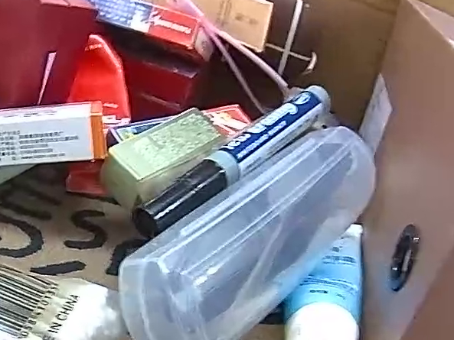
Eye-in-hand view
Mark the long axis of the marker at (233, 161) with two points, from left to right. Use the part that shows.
(137, 230) and (326, 90)
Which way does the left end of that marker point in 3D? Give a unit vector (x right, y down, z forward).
(-0.59, 0.43, -0.68)
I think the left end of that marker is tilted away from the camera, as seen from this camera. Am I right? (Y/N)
N
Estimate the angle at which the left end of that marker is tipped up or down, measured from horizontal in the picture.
36° down
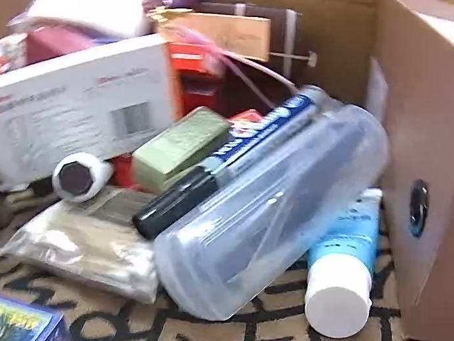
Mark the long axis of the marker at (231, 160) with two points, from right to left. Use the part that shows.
(325, 92) and (137, 230)
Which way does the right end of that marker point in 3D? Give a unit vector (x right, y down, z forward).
(0.65, -0.49, 0.57)
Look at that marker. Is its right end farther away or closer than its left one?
Farther away
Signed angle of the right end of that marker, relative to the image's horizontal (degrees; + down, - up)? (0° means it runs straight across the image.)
-36
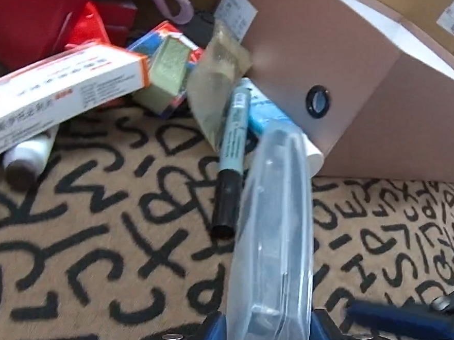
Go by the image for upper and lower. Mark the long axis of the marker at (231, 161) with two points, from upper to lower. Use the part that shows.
(241, 85) and (222, 238)
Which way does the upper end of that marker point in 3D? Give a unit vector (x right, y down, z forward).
(0.09, -0.71, 0.70)
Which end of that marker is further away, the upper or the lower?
Upper
